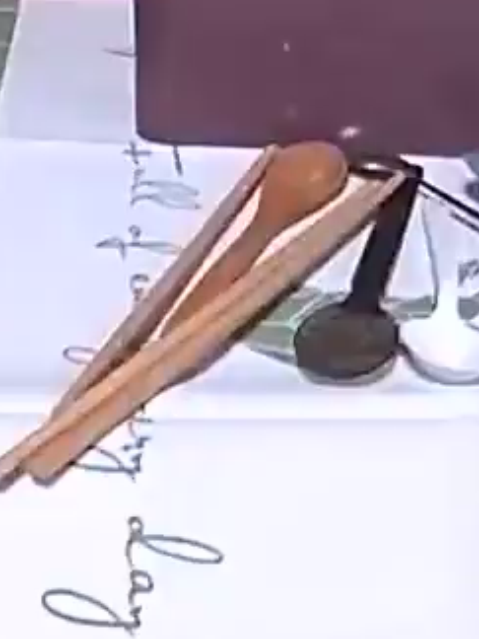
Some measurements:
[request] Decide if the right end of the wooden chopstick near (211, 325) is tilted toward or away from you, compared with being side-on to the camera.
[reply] Away
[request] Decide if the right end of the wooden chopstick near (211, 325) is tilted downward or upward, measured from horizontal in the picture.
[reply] Up
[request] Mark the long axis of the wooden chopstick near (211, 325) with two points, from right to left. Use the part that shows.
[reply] (394, 176) and (26, 472)
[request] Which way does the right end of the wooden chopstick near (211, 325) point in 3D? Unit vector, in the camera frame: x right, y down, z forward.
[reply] x=0.51, y=-0.42, z=0.75
